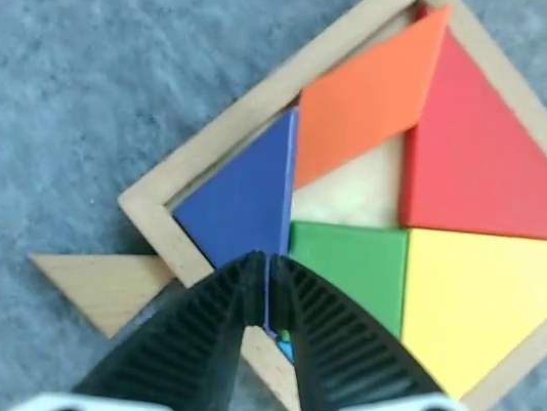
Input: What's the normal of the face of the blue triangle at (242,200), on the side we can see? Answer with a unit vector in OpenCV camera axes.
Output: (-0.39, 0.07, -0.92)
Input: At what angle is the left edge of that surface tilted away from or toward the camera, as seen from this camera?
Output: 27 deg away.
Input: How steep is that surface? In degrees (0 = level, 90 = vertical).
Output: 23 deg.
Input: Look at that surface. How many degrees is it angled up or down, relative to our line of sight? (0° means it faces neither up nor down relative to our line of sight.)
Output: 4 deg down.
